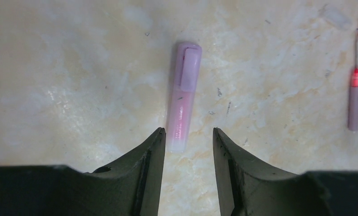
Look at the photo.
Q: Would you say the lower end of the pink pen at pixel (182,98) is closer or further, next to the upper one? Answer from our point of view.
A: Further.
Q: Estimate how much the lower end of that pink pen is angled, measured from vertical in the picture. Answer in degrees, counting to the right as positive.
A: -8
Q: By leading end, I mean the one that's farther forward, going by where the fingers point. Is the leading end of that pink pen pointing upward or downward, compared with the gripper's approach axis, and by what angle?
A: Up by 57 deg.
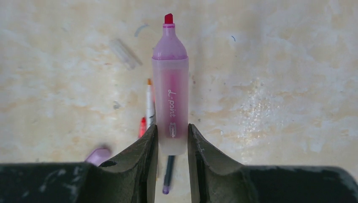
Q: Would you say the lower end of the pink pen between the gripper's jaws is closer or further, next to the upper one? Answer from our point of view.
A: Further.
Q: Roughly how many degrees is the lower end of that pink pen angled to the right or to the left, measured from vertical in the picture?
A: Right by 1 deg.
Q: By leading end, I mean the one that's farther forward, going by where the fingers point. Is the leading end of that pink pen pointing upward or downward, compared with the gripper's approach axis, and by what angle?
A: Up by 65 deg.
